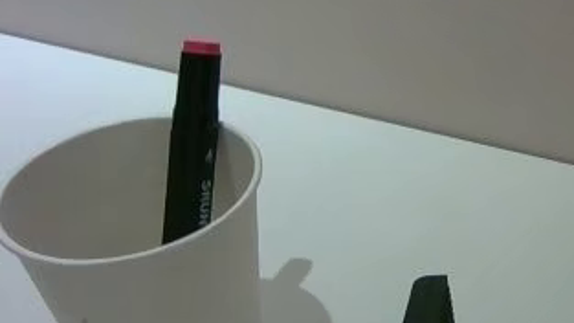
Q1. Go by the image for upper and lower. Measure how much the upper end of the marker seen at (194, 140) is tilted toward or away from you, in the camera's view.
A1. Toward by 6 degrees

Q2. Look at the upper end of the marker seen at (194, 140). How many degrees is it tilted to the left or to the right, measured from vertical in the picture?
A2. Right by 5 degrees

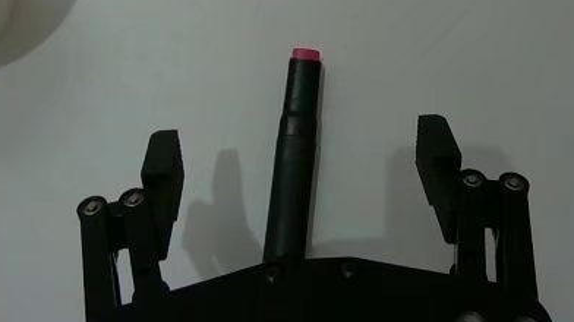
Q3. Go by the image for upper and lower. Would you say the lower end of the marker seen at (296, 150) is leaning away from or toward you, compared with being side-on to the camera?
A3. Toward

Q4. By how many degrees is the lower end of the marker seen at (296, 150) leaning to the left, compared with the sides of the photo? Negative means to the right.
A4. 6

